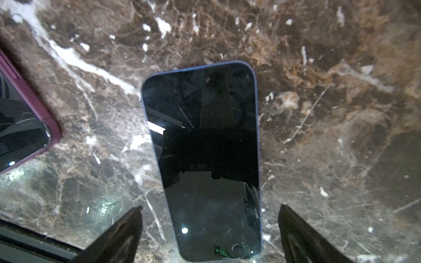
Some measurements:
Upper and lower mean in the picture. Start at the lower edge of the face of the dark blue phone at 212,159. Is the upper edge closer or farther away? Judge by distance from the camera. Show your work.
Normal (right, down, forward): x=0.01, y=0.26, z=-0.97
Result: closer
